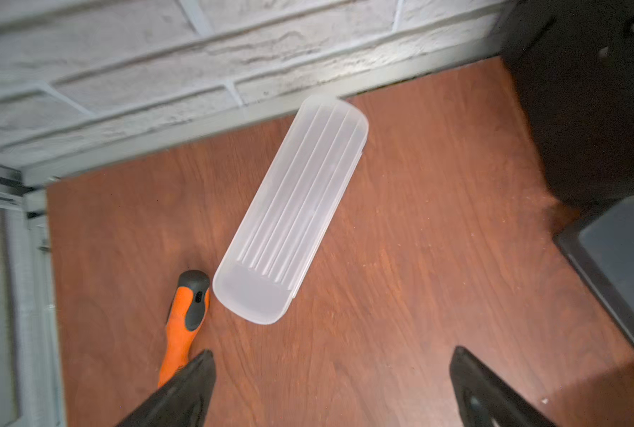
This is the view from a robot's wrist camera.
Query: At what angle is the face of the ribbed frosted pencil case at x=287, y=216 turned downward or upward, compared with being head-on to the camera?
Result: upward by 10 deg
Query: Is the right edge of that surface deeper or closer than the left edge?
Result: closer
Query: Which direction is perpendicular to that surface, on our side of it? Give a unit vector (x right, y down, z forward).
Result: x=-0.09, y=-0.18, z=-0.98
